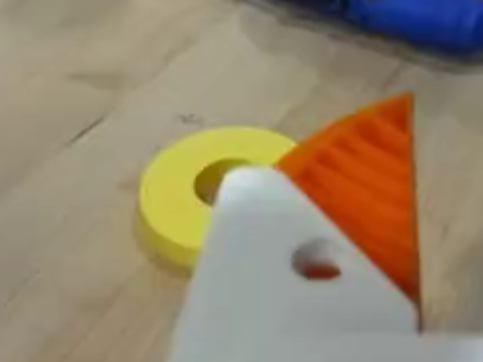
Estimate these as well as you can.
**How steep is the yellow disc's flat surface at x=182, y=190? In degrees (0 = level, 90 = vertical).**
0 deg.

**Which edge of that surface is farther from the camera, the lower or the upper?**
Upper.

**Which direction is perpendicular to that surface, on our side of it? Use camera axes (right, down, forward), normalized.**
[-0.07, -0.72, -0.69]

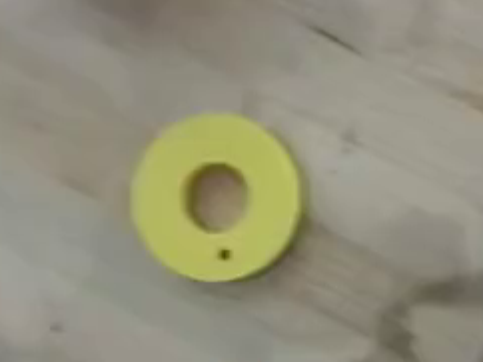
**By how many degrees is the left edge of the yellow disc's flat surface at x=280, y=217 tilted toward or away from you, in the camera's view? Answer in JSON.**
{"direction": "away", "degrees": 13}

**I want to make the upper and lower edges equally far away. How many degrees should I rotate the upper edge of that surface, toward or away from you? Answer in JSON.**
{"turn": "toward", "degrees": 5}

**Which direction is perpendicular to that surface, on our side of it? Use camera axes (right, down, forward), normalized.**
[-0.26, -0.14, -0.95]

